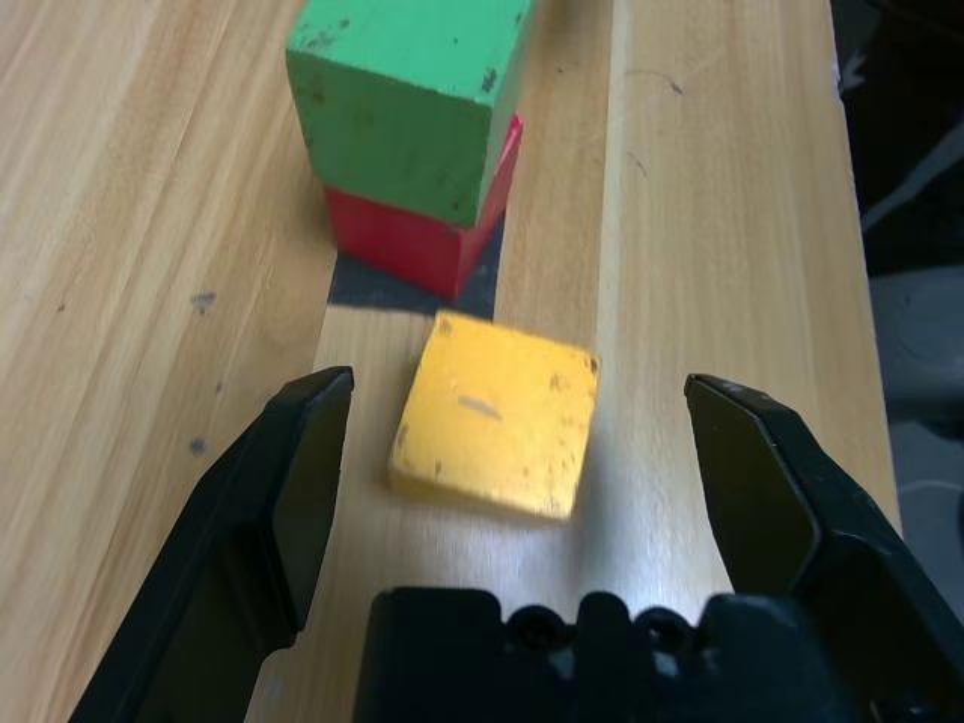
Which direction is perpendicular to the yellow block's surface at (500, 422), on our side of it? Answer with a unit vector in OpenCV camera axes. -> [0.08, -0.36, -0.93]
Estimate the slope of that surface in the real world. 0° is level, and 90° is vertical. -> 1 degree
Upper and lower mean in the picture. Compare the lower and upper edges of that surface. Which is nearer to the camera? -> the lower edge
